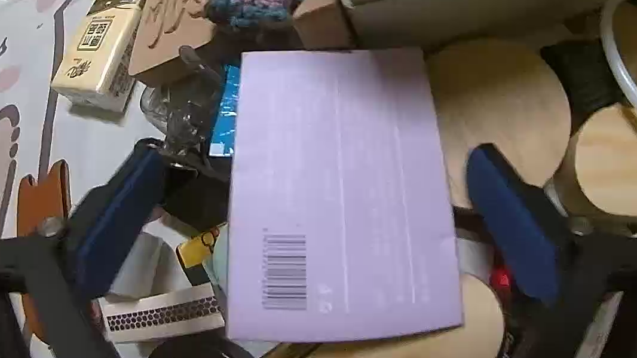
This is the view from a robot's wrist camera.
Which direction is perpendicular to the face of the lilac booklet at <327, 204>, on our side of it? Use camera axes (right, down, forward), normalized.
x=-0.02, y=-0.26, z=-0.97
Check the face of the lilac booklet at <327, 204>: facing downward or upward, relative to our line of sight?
upward
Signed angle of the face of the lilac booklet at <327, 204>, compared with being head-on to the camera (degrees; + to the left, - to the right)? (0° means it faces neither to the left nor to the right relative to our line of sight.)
0
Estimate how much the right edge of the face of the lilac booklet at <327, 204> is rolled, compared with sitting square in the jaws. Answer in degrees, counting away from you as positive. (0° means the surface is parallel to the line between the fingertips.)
-3
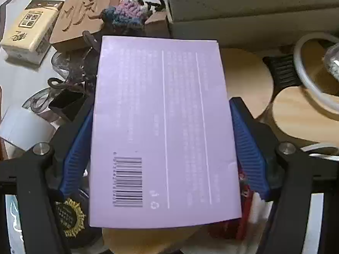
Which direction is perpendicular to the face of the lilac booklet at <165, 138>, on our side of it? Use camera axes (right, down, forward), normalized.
x=0.14, y=-0.31, z=-0.94
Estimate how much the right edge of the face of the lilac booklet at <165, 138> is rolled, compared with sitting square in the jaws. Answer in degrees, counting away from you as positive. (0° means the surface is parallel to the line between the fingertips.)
5
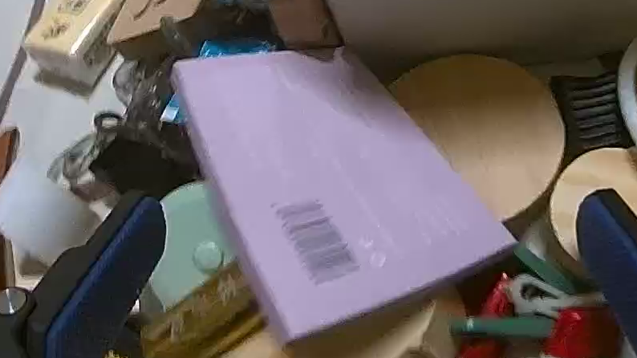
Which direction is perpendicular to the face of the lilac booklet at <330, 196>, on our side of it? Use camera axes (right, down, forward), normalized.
x=0.11, y=-0.62, z=-0.78
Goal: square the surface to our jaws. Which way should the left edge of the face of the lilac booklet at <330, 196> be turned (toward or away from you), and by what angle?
turn it 10 degrees away from me
